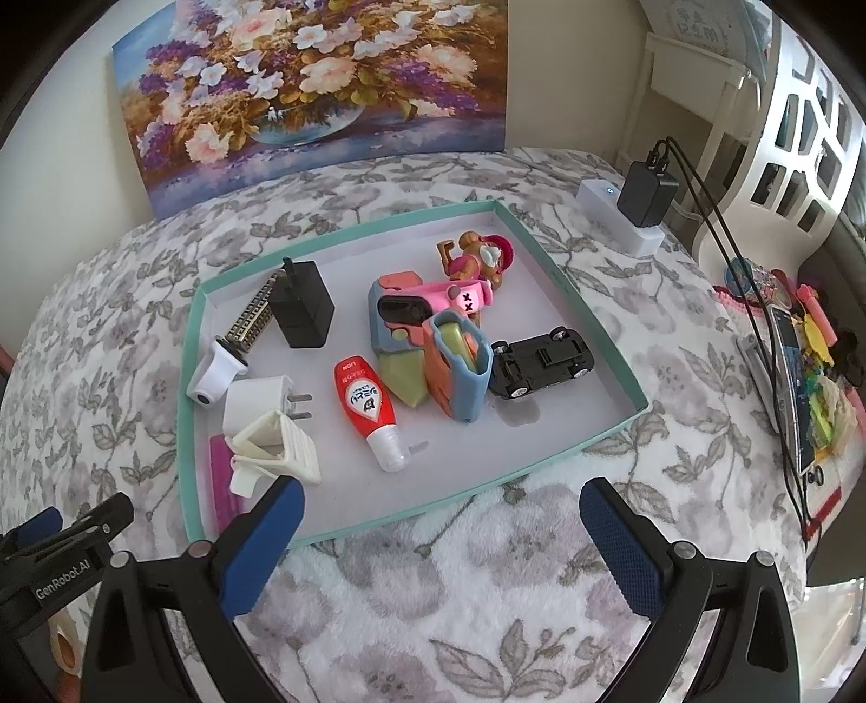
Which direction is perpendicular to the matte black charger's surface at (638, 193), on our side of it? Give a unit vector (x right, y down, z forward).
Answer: [-0.92, 0.36, -0.18]
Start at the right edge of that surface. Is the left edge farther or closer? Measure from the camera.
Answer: Farther.
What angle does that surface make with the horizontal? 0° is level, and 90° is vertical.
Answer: 88°.
